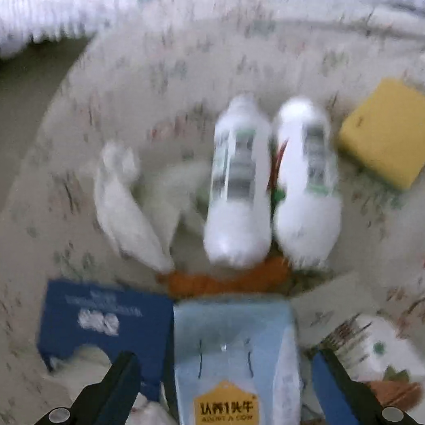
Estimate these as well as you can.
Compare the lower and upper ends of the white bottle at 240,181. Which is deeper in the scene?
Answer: The upper end
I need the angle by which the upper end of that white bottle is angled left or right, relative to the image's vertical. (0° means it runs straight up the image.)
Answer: 2° right
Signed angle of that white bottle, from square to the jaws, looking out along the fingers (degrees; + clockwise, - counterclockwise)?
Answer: 3
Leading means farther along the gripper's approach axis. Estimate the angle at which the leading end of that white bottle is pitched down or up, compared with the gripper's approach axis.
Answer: 65° up
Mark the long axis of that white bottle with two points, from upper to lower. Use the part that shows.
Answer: 243,95 and 237,268
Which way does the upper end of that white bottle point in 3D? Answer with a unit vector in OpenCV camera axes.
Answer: x=0.07, y=-0.93, z=0.37
